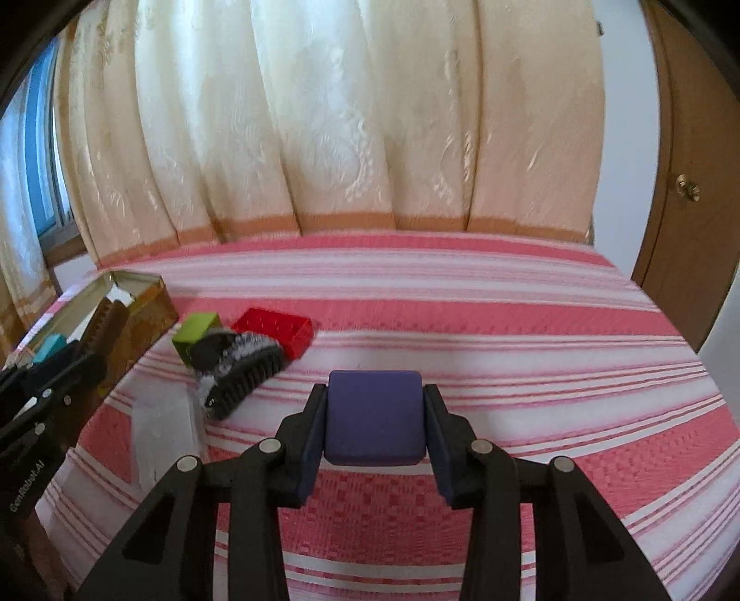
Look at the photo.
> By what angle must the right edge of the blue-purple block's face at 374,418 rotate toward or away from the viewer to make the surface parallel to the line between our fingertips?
Turn it away from the viewer by 3 deg
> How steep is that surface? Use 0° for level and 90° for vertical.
17 deg
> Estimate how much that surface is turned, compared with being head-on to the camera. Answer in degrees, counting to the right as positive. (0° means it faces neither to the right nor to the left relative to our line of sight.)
-3
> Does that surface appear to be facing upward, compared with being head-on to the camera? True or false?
True
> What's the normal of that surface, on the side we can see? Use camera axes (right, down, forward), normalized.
x=-0.05, y=-0.64, z=-0.77
